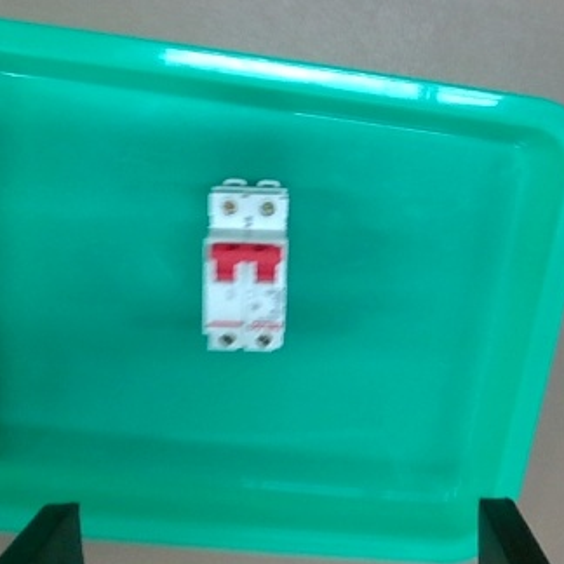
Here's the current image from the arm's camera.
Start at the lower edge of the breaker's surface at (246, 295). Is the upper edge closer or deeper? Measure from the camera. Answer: Closer.
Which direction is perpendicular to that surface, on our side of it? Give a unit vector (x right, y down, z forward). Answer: x=0.03, y=0.31, z=-0.95
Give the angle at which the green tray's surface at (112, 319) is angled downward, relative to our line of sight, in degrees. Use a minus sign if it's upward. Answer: 19
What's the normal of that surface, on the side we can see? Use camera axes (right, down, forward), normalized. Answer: x=0.00, y=0.27, z=-0.96
